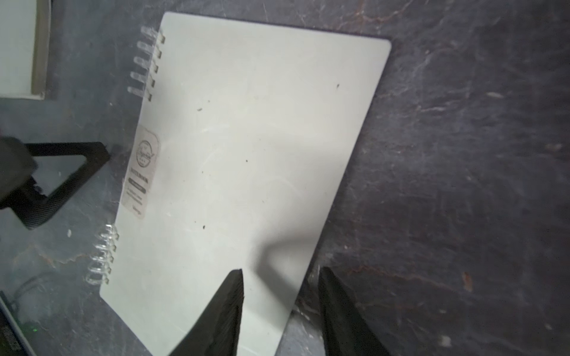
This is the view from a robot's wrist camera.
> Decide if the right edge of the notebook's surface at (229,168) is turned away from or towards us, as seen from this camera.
towards
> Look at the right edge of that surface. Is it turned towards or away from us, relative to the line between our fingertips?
towards
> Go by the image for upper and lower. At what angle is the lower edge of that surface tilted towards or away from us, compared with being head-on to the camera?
2° towards
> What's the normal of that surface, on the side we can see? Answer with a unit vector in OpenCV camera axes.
(-0.35, 0.01, -0.94)
